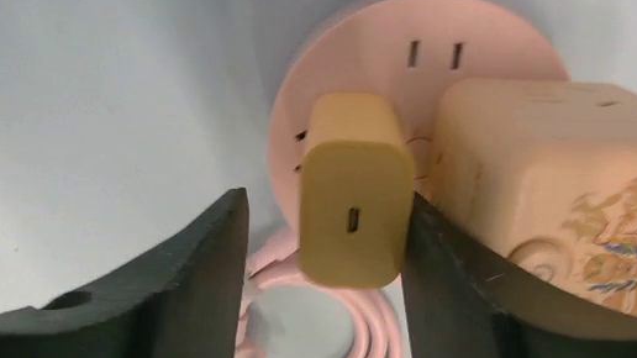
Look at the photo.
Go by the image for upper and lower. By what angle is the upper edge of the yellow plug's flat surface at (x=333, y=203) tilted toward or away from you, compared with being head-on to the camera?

Toward by 22°

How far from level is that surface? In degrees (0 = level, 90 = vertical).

6°

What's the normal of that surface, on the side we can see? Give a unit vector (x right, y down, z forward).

x=-0.14, y=0.33, z=-0.93

